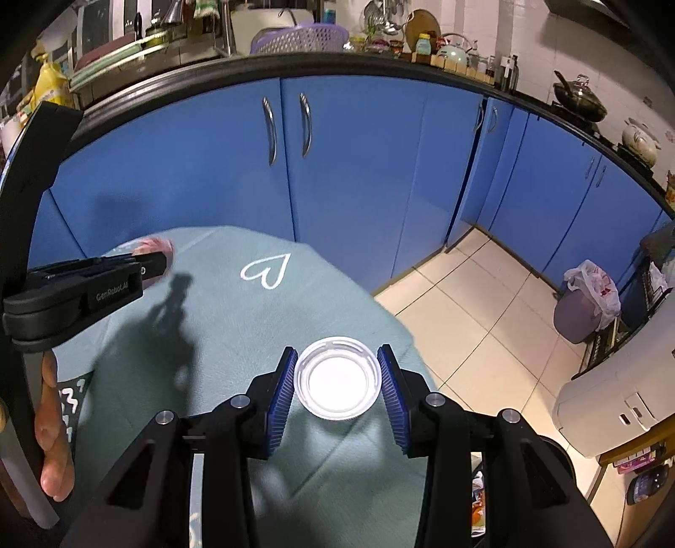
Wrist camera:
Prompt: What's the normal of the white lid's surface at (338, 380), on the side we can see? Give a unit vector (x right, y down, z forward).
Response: x=0.02, y=-0.55, z=-0.84

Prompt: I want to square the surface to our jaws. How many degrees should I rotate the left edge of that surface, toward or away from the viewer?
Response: turn it away from the viewer by 1°

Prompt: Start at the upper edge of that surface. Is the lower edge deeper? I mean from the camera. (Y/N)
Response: N

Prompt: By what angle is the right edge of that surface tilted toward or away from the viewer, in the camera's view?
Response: away by 1°

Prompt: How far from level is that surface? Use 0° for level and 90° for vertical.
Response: 12°

